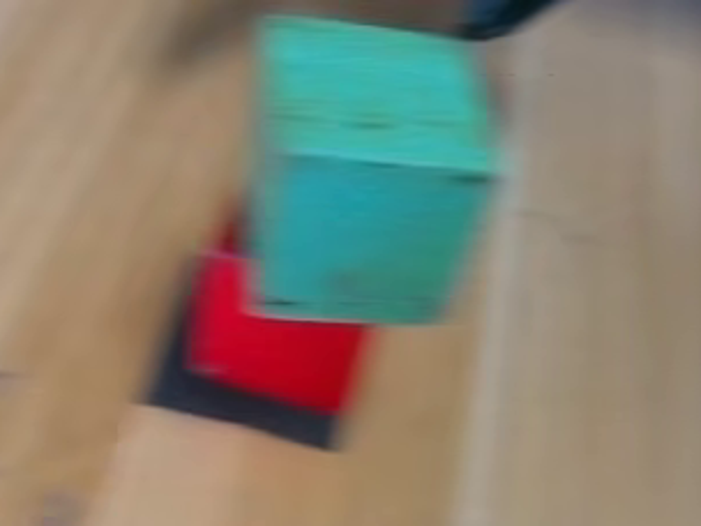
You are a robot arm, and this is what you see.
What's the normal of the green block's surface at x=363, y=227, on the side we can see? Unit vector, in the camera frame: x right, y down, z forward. (0.08, 0.68, -0.73)
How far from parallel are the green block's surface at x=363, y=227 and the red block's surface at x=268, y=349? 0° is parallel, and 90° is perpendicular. 15 deg
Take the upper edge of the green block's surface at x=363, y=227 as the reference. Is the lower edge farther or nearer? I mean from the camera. farther
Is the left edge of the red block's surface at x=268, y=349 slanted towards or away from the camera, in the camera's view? away
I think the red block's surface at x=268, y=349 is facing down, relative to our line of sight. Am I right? yes
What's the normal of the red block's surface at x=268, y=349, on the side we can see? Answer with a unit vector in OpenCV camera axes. (-0.15, 0.57, -0.81)
